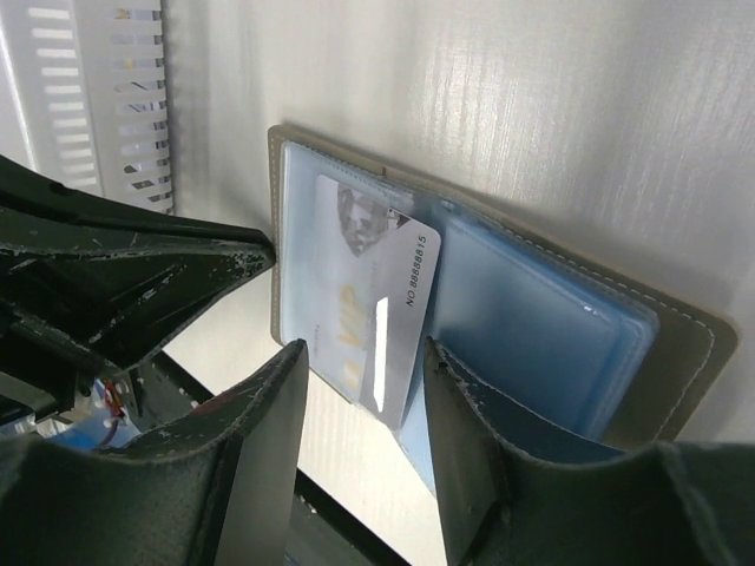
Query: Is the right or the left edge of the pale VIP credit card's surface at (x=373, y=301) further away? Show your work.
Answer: Normal (right, down, forward): x=-0.70, y=0.31, z=-0.64
Result: Left
